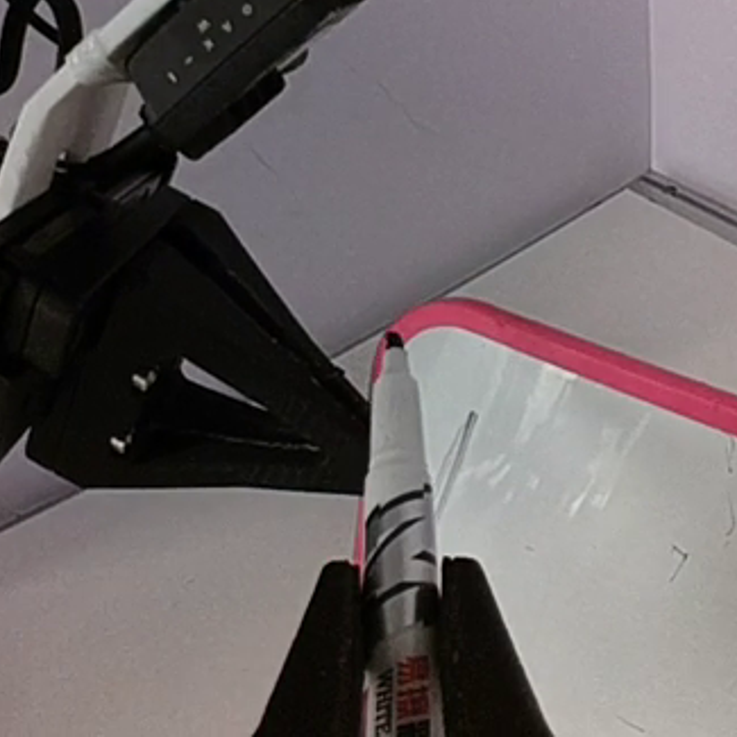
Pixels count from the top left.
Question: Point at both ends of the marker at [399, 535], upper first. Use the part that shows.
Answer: [395, 334] and [403, 736]

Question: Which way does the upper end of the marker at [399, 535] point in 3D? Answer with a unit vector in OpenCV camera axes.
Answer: (0.02, -0.54, 0.84)

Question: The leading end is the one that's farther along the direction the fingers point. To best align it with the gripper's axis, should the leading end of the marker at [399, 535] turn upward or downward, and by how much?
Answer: turn it upward by 6°

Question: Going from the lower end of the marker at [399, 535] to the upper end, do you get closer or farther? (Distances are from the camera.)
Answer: farther

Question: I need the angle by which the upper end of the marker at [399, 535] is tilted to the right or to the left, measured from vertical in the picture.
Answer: to the left by 1°

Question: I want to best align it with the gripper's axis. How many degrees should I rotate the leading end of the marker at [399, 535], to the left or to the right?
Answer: turn it to the right by 1°

